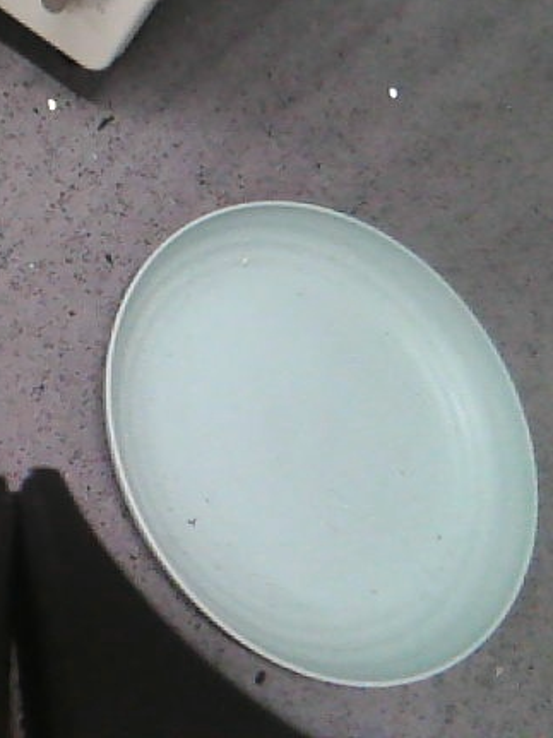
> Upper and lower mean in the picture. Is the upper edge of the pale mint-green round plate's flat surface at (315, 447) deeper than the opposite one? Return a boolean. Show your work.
Normal (right, down, forward): (0.54, -0.29, -0.79)
Result: True
